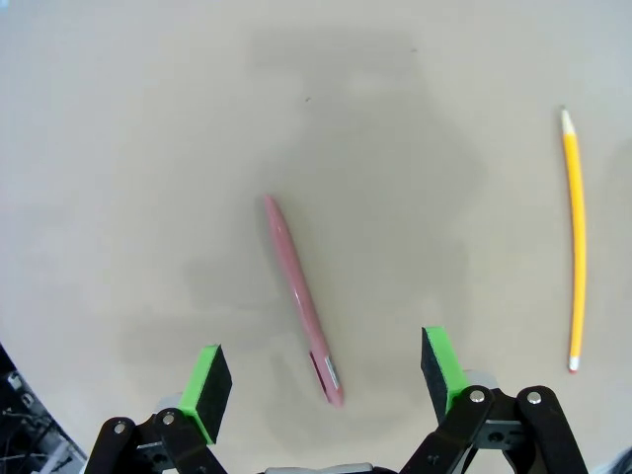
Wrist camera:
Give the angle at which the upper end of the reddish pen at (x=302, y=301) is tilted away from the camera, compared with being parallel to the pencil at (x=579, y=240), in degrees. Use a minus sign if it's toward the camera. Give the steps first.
Ends: upper (x=268, y=194); lower (x=338, y=407)
Axis, lower to upper (right, down, forward): [-0.26, -0.92, -0.30]
Other ends: upper (x=563, y=108); lower (x=572, y=372)
Other axis, lower to upper: [-0.32, -0.90, -0.29]
Result: -1
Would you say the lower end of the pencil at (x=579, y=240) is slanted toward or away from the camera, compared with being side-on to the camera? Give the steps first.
Ends: lower (x=572, y=372); upper (x=563, y=108)
Axis, upper to lower (right, down, forward): [0.32, 0.90, 0.29]
Result: away
